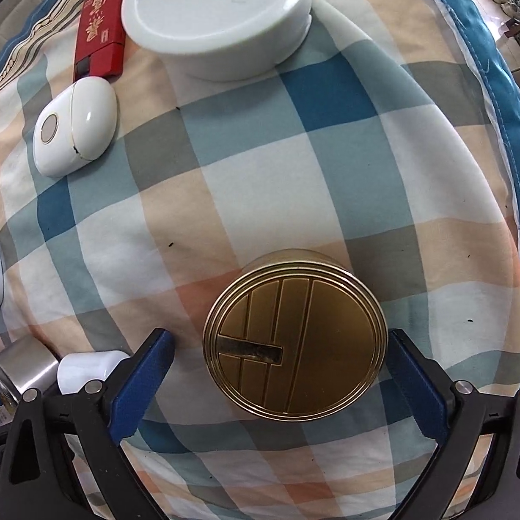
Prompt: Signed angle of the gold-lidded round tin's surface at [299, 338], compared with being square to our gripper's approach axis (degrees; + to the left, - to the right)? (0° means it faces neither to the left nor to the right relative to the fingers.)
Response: 3

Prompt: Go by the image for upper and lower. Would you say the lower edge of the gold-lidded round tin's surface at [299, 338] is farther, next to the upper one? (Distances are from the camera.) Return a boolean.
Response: True

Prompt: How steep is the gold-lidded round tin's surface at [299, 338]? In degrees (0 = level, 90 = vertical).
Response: 4 degrees

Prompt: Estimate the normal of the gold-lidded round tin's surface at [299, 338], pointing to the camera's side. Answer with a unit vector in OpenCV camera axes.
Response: (-0.11, 0.13, -0.99)

